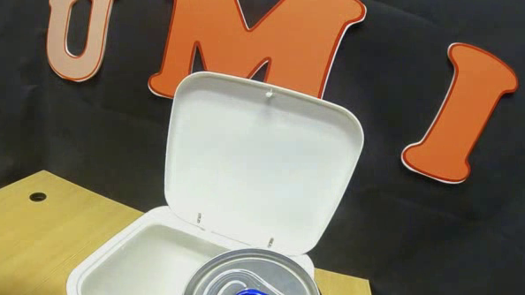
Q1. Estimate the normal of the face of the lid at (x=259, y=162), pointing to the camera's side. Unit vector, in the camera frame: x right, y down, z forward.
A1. (-0.22, 0.27, -0.94)

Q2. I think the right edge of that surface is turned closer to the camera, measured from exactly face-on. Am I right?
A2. yes

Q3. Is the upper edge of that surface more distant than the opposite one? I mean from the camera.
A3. no

